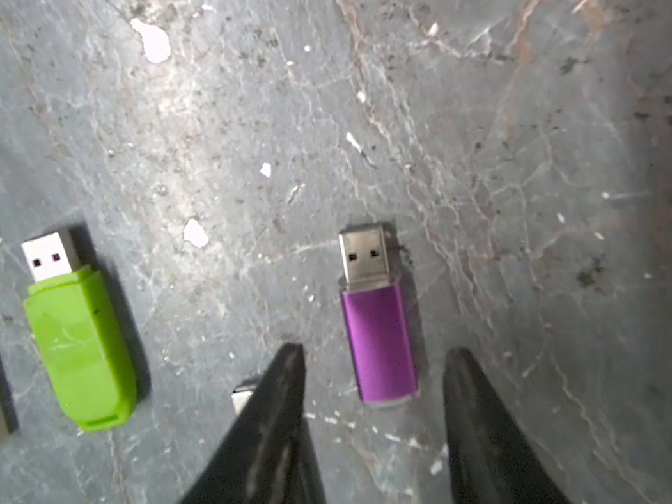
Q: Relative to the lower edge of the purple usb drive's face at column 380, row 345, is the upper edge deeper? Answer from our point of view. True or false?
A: false
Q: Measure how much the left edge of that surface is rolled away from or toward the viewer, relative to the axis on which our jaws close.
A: 2° away
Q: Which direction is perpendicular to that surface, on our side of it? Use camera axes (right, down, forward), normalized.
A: (-0.14, 0.35, -0.93)
